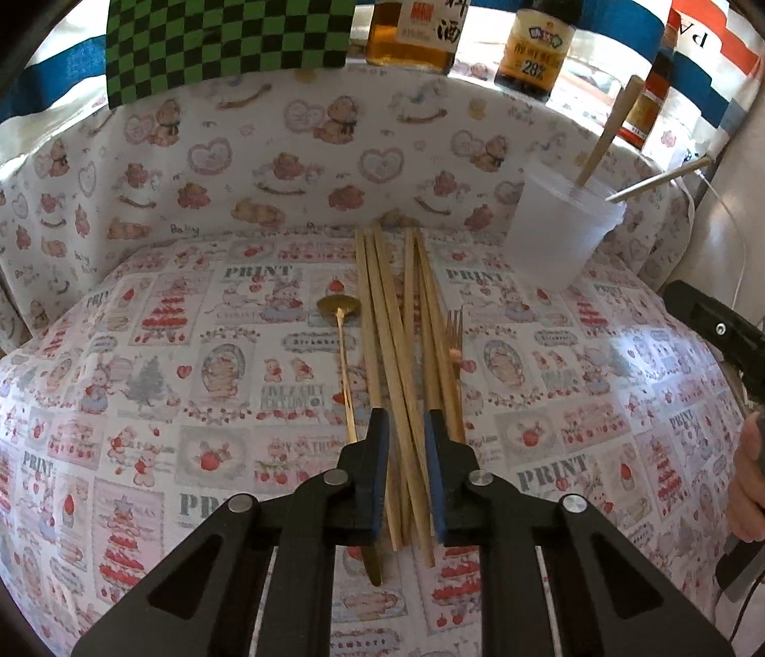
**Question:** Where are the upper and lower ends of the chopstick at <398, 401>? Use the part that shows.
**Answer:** <368, 234> and <431, 566>

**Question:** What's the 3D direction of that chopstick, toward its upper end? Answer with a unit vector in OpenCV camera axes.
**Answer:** x=-0.13, y=-0.74, z=0.67

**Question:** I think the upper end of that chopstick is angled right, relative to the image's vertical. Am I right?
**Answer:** no

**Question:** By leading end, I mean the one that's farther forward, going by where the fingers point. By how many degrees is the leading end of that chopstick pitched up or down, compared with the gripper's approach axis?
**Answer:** 35 degrees up

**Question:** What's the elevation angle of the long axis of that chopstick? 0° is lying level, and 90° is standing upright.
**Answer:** 3 degrees

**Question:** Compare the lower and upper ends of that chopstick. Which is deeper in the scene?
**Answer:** the upper end

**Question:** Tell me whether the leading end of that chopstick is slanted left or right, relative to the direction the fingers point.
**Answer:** left

